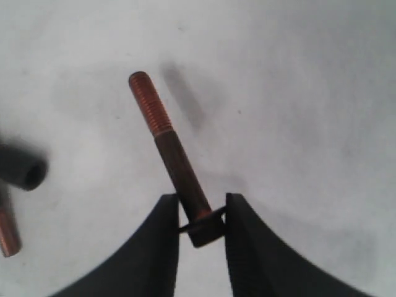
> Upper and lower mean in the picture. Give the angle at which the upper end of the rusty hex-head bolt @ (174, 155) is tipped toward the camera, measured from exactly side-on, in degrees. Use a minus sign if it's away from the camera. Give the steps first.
Ends: upper (135, 72); lower (212, 241)
Axis, lower to upper (right, down, forward): (-0.42, -0.88, 0.23)
Result: -15
